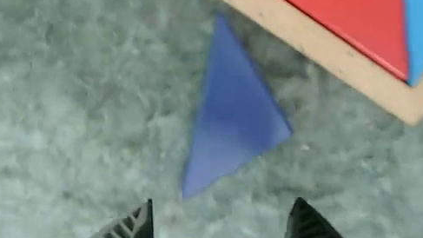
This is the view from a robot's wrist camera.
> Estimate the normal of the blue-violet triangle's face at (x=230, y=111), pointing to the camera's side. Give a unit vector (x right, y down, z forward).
x=-0.06, y=0.28, z=-0.96
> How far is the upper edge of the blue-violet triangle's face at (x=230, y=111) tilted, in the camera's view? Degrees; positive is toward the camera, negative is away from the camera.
15
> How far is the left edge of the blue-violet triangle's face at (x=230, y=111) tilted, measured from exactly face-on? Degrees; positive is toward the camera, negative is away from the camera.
-1
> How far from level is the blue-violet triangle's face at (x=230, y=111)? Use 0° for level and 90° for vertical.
3°
